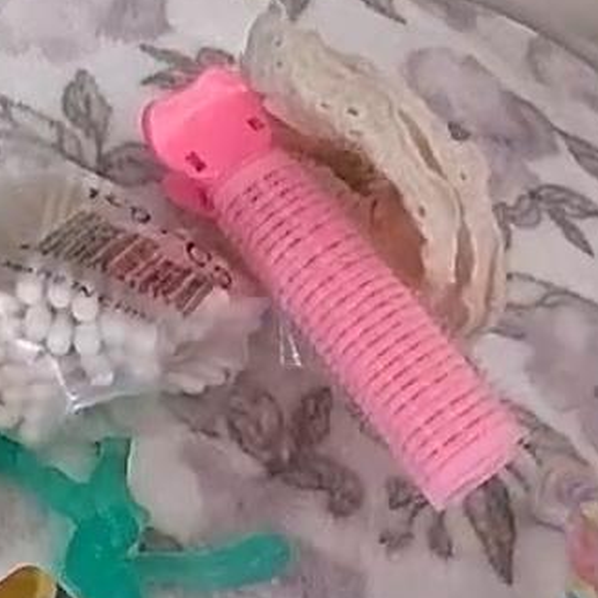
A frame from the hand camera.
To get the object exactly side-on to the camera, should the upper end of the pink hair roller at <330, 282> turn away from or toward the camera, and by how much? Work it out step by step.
Ends: upper <161, 94>; lower <486, 481>
Axis, lower to upper (right, down, forward): (-0.59, -0.71, 0.38)
Result: turn it toward the camera by 23°
